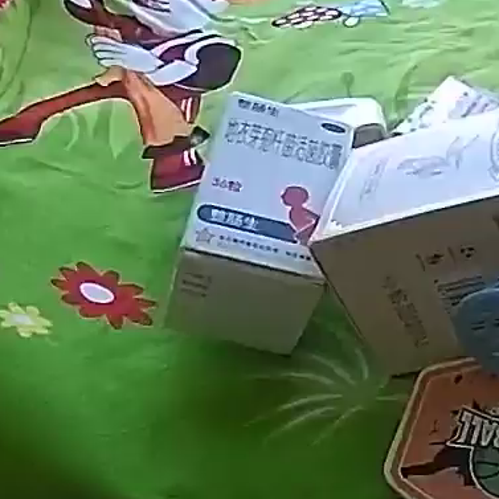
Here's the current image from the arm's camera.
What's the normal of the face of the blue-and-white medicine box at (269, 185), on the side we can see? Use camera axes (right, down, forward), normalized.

(0.20, -0.61, -0.77)

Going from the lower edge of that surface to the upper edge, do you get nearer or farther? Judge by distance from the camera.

Farther.

